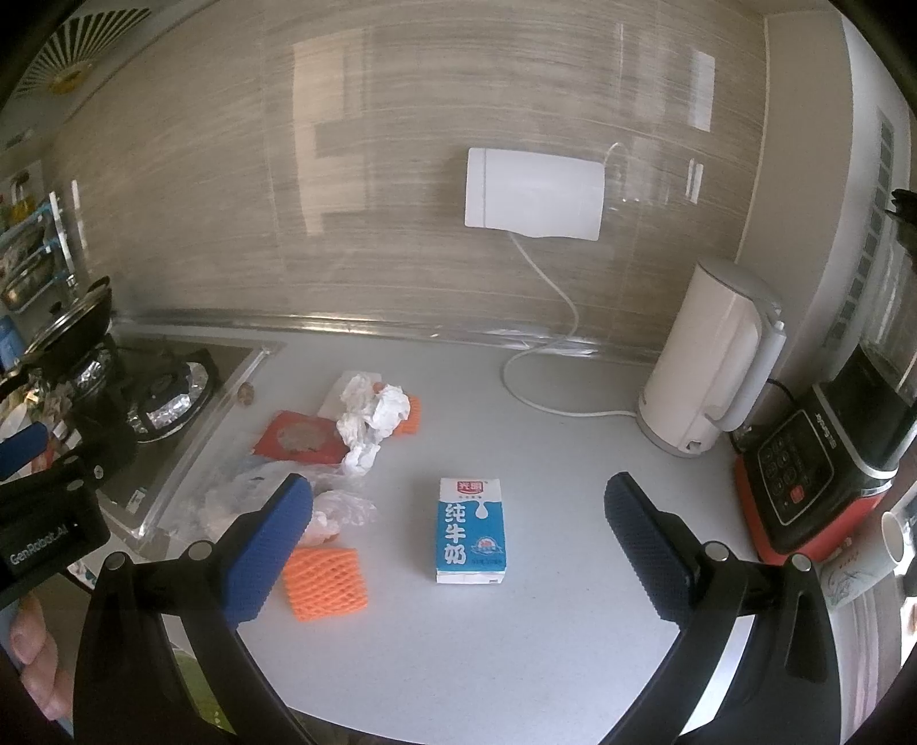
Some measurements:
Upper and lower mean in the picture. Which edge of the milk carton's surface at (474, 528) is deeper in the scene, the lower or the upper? upper
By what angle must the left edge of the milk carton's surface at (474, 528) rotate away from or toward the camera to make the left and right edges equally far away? turn it 6° away from the camera
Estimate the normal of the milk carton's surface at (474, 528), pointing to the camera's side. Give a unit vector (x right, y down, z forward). x=0.05, y=-0.79, z=-0.62
